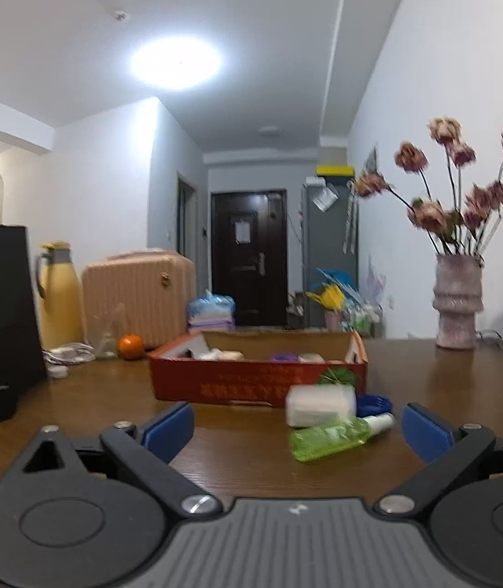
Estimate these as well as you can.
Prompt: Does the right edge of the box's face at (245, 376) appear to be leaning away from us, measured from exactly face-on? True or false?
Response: False

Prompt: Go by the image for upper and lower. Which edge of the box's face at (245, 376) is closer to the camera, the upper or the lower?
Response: Upper

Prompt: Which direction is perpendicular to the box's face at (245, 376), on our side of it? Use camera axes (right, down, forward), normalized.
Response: [-0.22, 0.10, -0.97]

